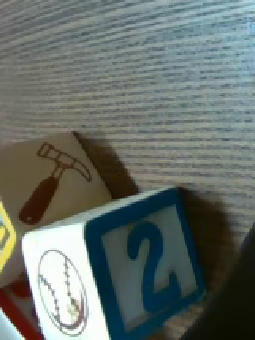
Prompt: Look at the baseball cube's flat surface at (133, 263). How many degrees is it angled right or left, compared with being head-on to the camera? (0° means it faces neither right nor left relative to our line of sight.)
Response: right by 34 degrees

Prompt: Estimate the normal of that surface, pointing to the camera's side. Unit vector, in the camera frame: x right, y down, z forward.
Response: (0.55, -0.12, -0.83)

